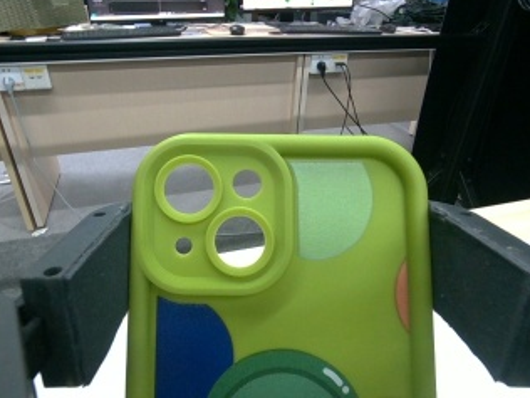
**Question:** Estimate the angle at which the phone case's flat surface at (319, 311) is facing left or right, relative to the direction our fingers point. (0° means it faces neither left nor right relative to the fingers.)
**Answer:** 1° right.

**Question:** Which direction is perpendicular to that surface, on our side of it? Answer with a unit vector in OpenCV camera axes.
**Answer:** [0.06, -0.06, -1.00]

